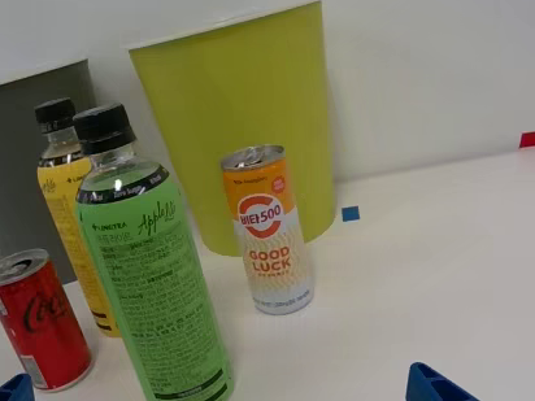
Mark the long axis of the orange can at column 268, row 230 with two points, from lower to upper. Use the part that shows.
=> column 288, row 312 and column 248, row 147
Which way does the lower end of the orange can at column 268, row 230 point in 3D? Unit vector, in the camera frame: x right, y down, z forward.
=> x=0.21, y=0.91, z=0.36
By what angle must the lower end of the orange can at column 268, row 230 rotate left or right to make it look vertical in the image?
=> turn it 14 degrees left
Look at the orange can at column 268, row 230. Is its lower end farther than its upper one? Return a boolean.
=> true
